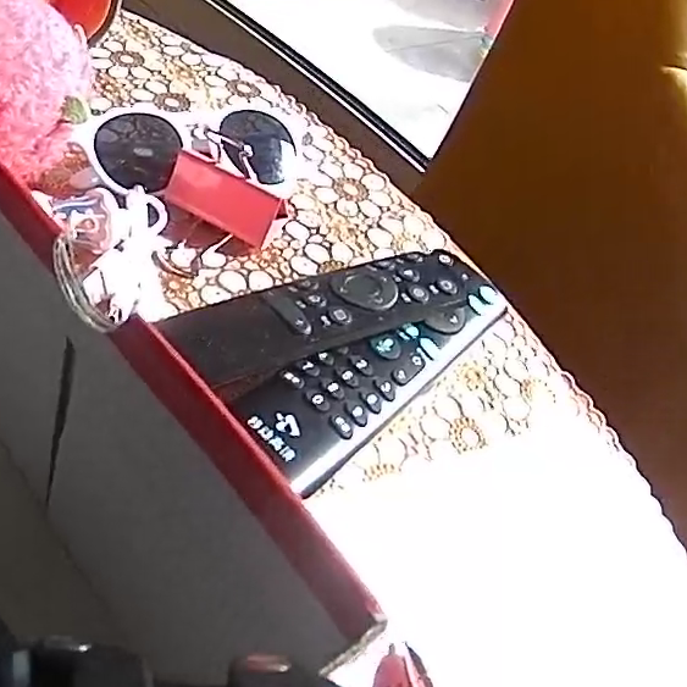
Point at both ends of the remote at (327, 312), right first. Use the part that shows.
(482, 256) and (169, 366)
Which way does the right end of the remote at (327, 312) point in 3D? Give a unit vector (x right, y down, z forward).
[0.79, -0.28, 0.55]
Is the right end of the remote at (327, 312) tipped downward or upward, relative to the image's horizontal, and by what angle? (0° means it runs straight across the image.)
19° up.
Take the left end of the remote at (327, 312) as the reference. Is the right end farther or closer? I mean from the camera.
Farther.
